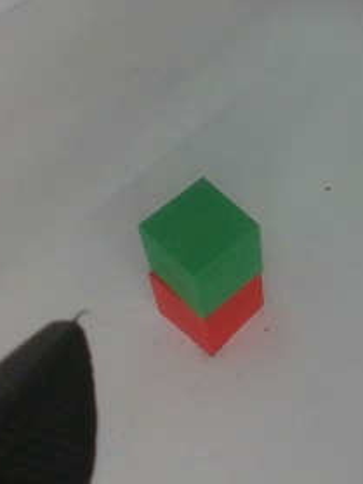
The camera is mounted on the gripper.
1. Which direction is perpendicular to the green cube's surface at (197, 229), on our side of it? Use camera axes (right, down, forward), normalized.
(-0.11, -0.47, -0.87)
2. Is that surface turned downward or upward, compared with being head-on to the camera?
Upward.
